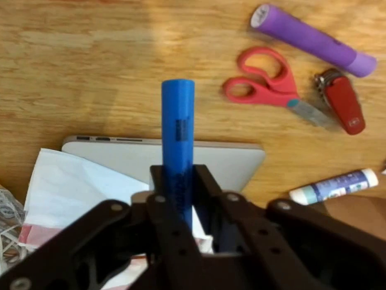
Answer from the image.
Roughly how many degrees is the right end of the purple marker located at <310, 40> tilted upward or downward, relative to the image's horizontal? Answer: 27° downward
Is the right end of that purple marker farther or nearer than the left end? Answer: farther
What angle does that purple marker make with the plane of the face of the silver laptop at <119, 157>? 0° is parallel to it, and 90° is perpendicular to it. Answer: 1°
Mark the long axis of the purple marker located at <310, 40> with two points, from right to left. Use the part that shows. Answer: <372, 71> and <254, 12>
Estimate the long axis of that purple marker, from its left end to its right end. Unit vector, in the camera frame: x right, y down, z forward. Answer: [0.81, 0.23, 0.54]
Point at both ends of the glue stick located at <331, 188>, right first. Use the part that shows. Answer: <377, 176> and <290, 199>
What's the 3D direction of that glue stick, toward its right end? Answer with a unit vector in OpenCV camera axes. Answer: [0.93, -0.34, -0.11]
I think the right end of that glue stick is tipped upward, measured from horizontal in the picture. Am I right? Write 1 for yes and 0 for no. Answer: 1
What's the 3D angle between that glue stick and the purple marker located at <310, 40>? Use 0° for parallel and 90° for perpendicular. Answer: 52°
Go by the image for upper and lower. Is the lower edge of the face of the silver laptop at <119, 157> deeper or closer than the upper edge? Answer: deeper
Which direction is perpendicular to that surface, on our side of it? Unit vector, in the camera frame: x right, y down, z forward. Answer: [0.25, 0.66, -0.71]
